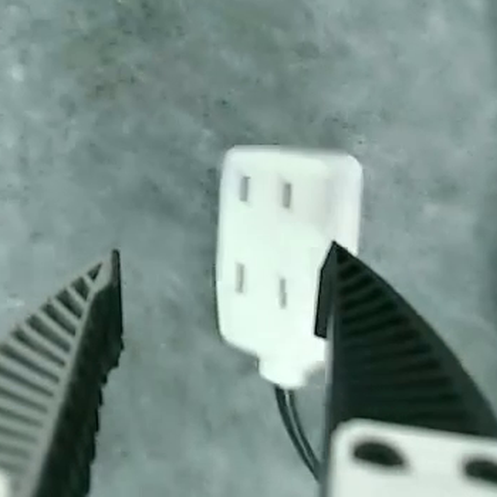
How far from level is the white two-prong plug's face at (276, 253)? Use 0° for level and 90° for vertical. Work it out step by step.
Normal (right, down, forward): x=-0.43, y=0.17, z=-0.89
Up: x=0.21, y=0.16, z=-0.96
Result: 37 deg

